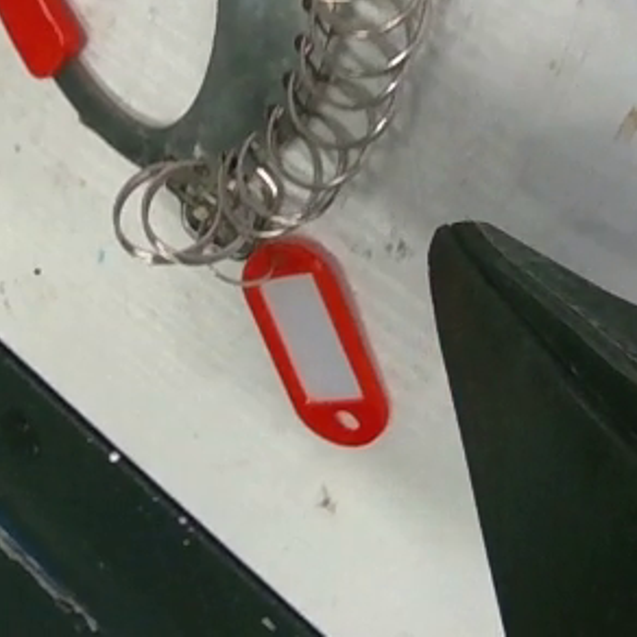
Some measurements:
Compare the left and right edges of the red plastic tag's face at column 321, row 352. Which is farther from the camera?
The left edge.
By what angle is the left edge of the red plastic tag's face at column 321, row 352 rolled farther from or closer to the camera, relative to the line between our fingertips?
Farther from the camera by 33°.
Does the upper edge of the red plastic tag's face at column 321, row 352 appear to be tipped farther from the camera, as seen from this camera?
No.
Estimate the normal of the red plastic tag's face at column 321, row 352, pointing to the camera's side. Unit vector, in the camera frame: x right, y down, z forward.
x=-0.46, y=0.48, z=-0.75
